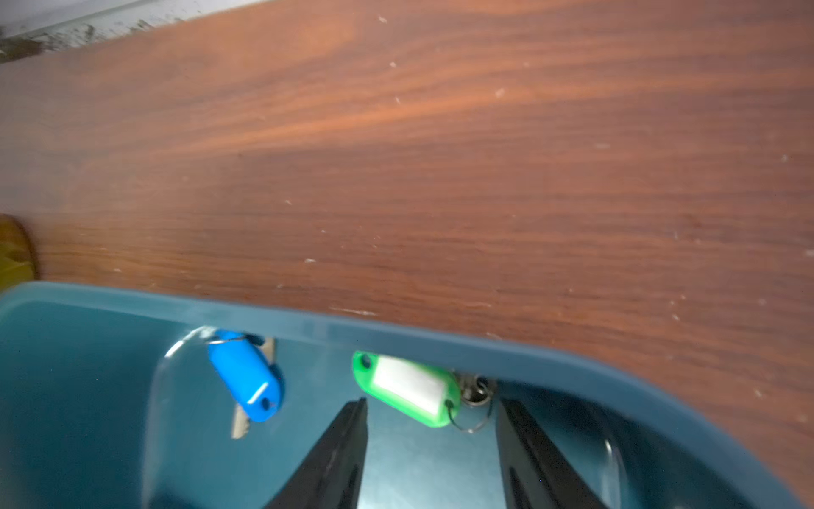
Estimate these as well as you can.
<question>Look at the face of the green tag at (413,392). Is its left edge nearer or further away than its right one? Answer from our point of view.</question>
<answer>Further away</answer>
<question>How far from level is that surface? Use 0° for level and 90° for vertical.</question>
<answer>4°</answer>
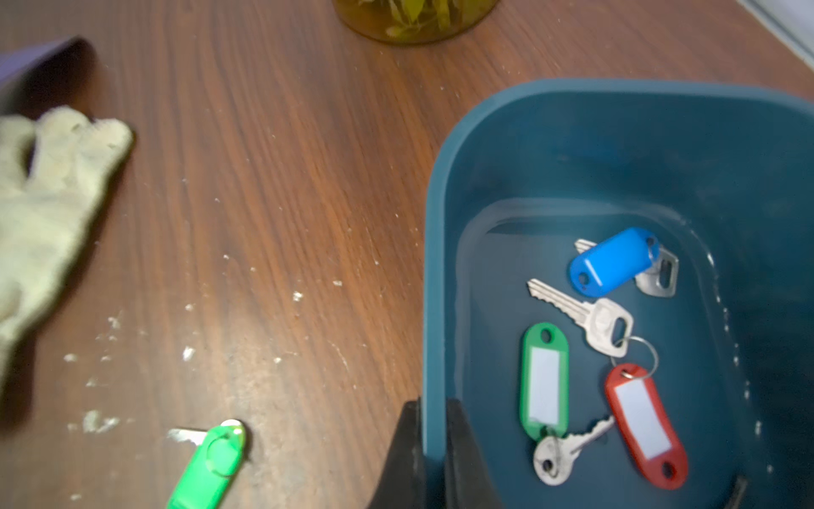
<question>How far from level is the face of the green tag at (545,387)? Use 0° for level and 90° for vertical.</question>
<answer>3°</answer>
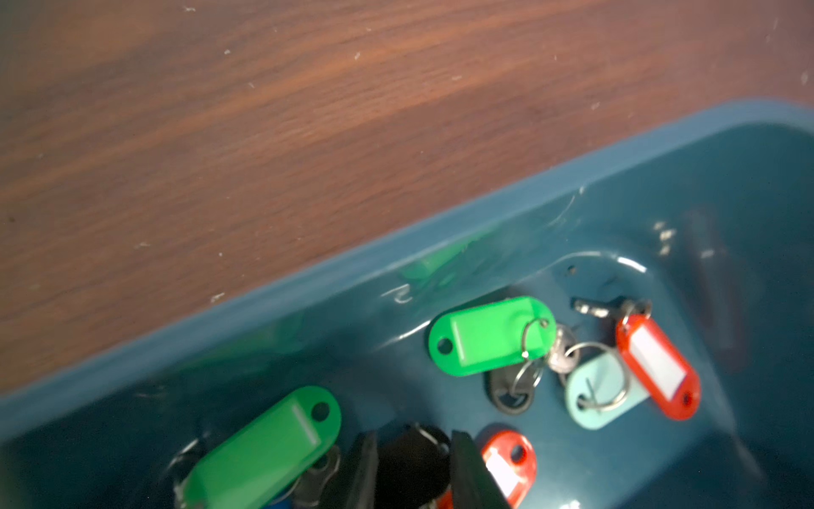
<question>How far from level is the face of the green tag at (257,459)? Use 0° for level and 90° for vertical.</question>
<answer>3°</answer>
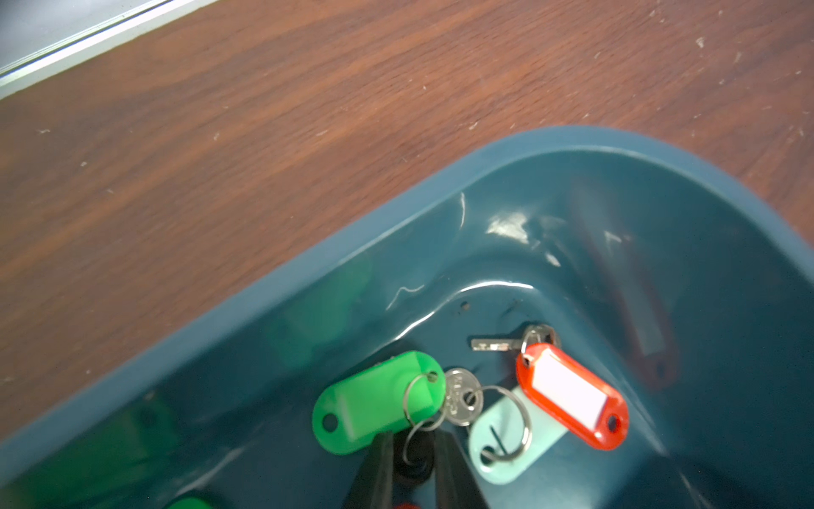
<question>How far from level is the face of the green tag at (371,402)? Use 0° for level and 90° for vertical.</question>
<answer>4°</answer>
